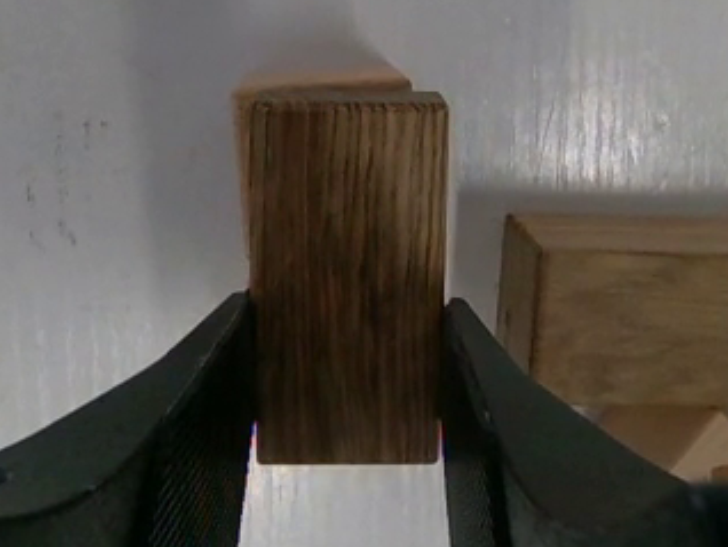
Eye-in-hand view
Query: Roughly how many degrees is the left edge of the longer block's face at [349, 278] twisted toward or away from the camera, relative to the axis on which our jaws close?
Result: 4 deg toward the camera
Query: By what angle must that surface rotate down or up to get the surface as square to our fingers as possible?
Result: turn it 36 deg down
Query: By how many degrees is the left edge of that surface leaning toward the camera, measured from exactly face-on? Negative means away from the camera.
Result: 1
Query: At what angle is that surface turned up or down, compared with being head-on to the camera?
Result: 19 deg down
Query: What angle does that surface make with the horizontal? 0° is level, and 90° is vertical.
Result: 2 deg
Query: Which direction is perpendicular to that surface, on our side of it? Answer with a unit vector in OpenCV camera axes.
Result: x=0.03, y=0.32, z=-0.95
